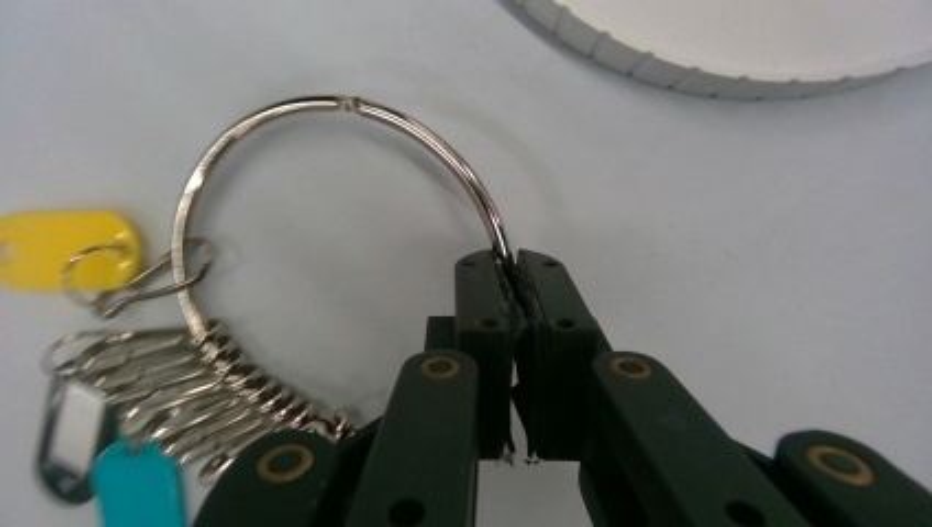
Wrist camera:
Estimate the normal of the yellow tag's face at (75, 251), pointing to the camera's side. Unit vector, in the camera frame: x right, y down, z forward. [-0.13, 0.12, -0.98]
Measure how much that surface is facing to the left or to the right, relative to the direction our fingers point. 8 degrees left
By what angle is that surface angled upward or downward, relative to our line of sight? 9 degrees down
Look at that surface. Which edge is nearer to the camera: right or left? right
